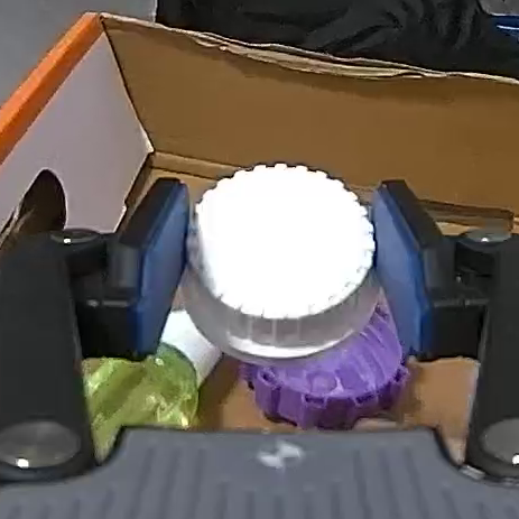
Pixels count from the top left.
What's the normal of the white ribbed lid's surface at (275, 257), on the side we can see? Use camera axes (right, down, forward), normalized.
[-0.04, -0.44, -0.90]
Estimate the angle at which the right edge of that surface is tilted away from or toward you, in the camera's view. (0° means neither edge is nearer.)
toward me by 2°
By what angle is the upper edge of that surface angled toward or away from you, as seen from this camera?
away from me by 26°
